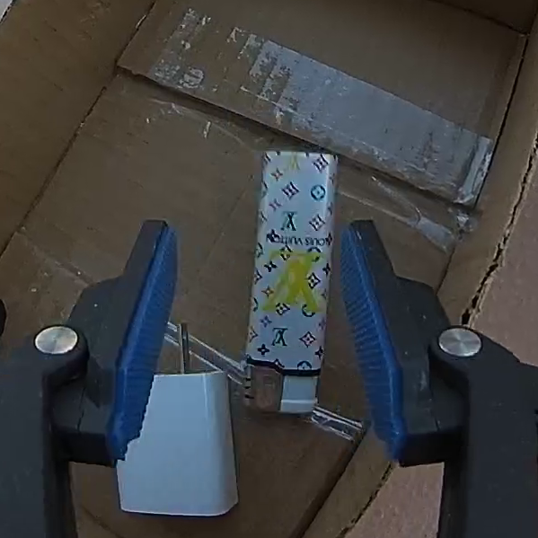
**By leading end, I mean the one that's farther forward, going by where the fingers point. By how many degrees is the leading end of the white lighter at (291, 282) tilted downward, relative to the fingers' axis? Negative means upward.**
-49

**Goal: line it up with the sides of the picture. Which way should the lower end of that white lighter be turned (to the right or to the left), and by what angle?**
turn it to the right by 6°

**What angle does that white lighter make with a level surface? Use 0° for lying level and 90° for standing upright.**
0°

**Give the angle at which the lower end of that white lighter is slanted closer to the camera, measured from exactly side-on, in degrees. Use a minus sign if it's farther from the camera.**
7

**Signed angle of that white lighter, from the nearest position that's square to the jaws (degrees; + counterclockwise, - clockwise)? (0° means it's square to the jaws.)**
-8

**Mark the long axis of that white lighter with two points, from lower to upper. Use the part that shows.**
(277, 412) and (303, 151)

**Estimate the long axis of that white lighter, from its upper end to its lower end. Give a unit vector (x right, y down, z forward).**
[-0.10, 0.99, -0.13]

